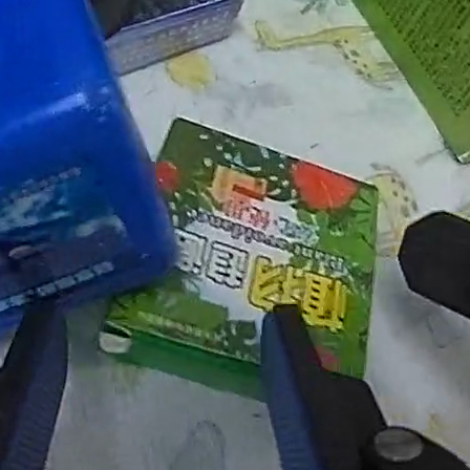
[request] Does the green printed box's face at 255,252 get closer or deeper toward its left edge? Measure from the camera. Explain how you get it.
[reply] Normal (right, down, forward): (0.31, -0.45, -0.84)
Result: closer
